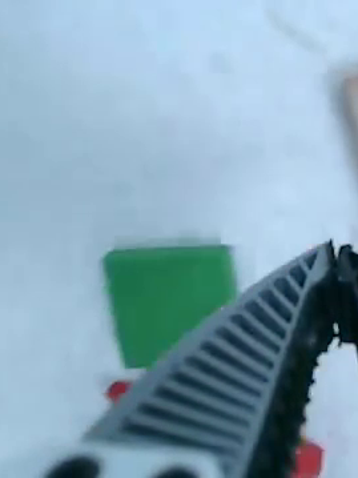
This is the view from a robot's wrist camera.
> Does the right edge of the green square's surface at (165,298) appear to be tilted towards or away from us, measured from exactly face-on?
towards
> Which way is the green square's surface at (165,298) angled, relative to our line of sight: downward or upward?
down
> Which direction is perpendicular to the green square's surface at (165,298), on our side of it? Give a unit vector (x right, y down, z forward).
(-0.31, 0.36, -0.88)
